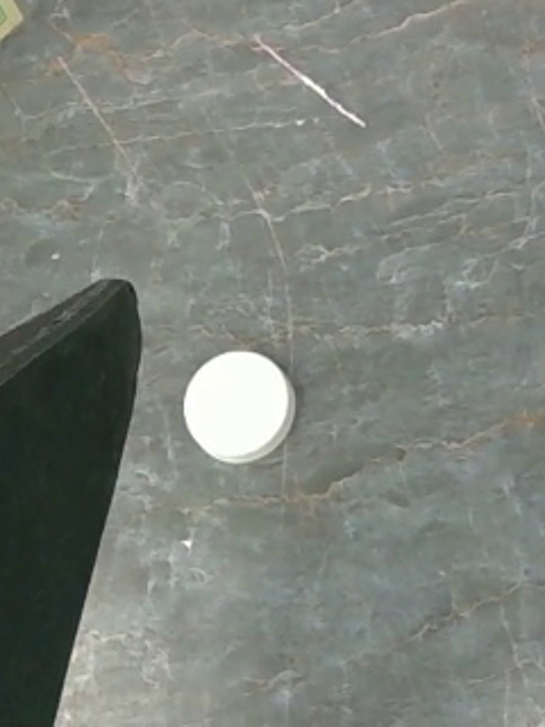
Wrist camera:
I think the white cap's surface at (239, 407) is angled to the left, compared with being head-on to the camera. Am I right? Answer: Yes
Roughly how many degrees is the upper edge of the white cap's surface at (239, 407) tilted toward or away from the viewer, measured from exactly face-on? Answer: 14° away from the viewer
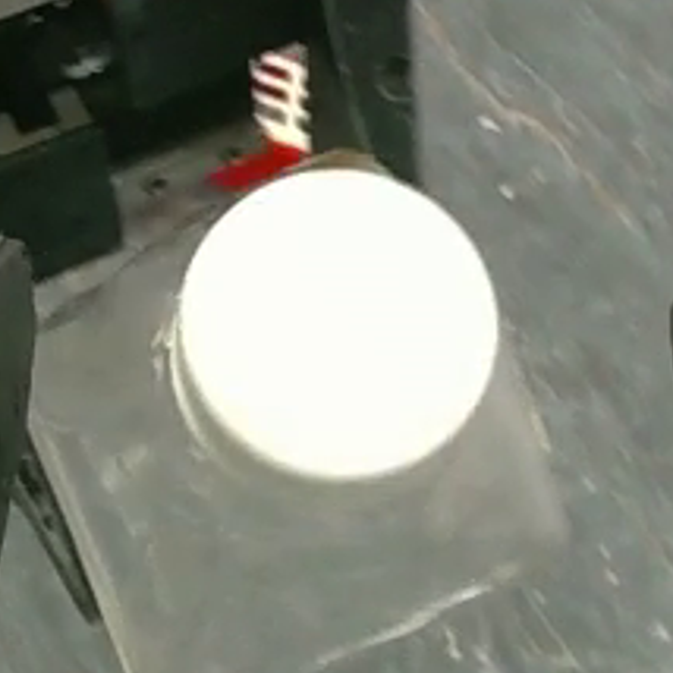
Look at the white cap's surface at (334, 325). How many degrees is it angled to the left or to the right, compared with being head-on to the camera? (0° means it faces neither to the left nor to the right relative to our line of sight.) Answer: 6° to the right
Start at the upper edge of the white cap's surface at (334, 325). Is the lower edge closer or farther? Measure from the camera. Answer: Closer
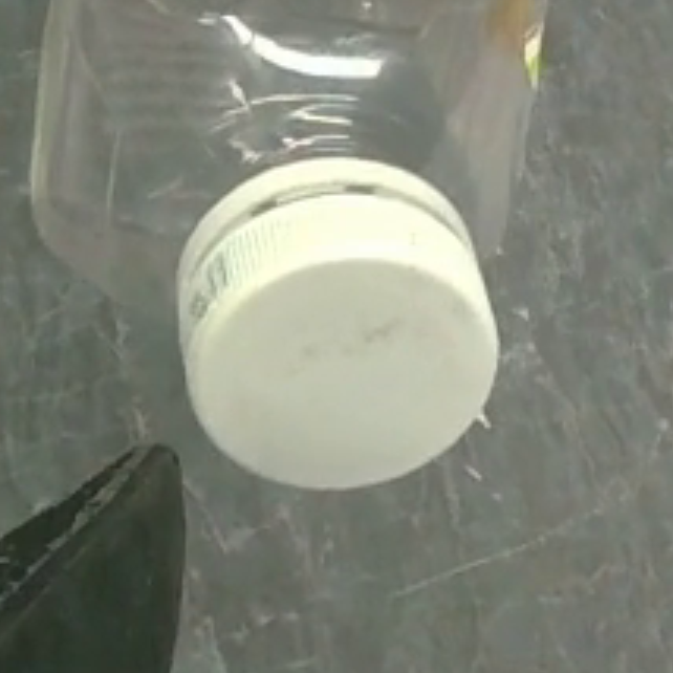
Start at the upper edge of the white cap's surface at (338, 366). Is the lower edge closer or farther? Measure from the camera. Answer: Farther
